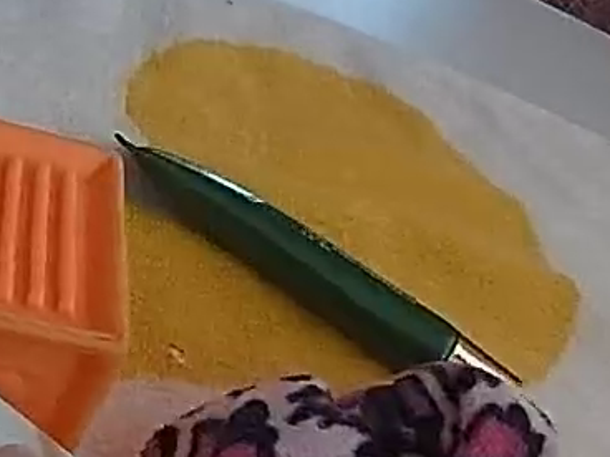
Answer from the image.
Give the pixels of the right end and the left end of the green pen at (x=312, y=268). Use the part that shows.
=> (x=508, y=397) and (x=111, y=146)
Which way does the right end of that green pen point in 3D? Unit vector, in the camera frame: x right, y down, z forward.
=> [0.85, 0.52, 0.03]
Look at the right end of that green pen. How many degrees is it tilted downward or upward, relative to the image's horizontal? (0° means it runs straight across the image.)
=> Down by 32 deg.
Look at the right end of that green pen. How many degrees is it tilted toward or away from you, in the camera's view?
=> Away by 3 deg.
